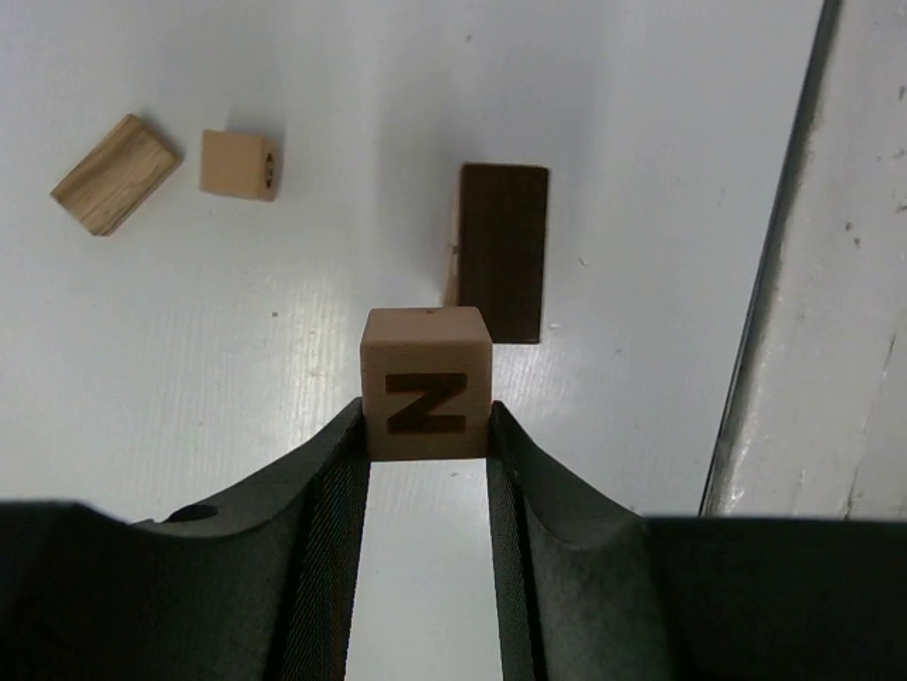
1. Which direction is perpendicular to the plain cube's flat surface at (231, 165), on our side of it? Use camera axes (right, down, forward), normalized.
x=0.09, y=0.18, z=-0.98
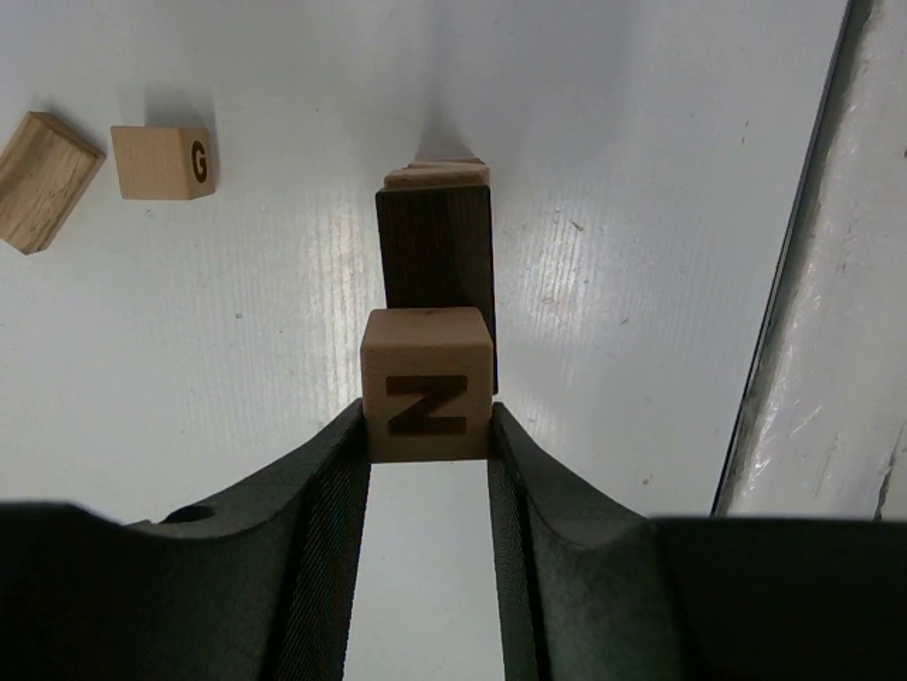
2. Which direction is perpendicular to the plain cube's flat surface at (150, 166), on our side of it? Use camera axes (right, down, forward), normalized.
x=0.04, y=0.36, z=-0.93
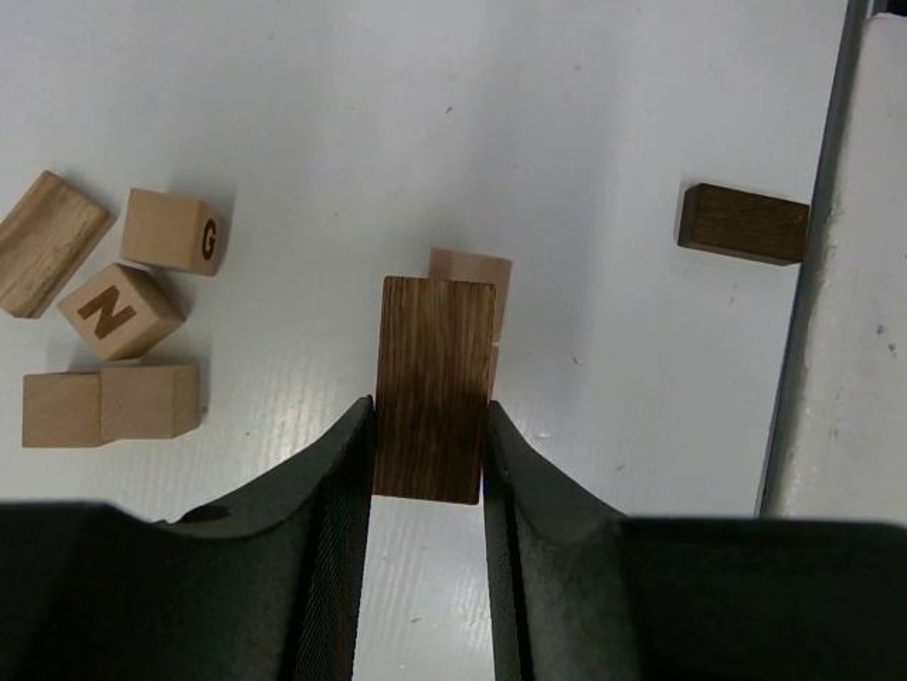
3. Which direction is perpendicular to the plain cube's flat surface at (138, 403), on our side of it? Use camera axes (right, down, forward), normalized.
x=0.12, y=0.01, z=-0.99
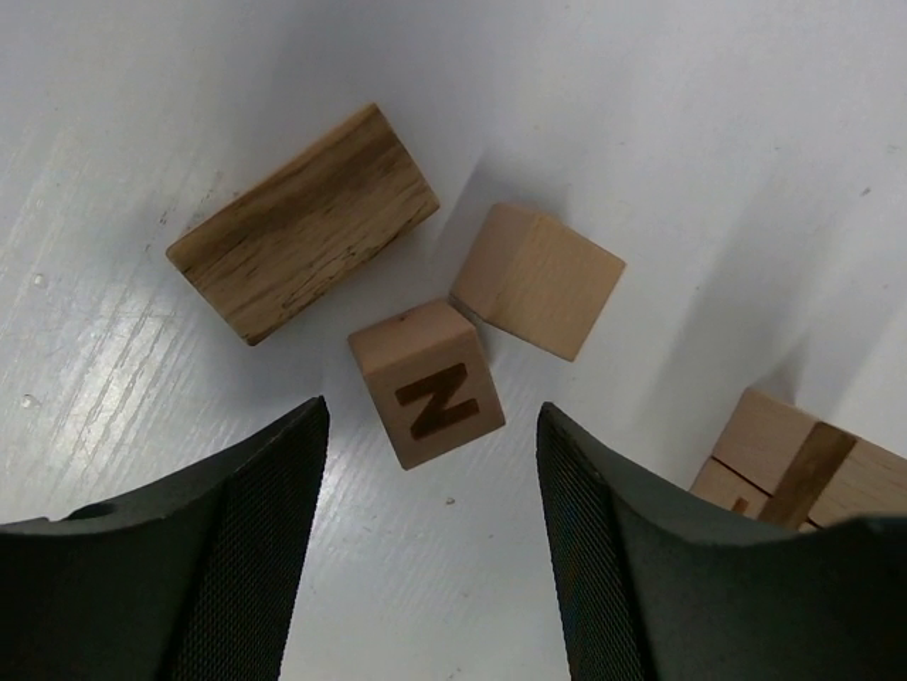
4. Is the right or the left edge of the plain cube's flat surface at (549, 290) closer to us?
Left.
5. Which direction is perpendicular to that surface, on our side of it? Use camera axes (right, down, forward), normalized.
x=0.29, y=0.30, z=-0.91
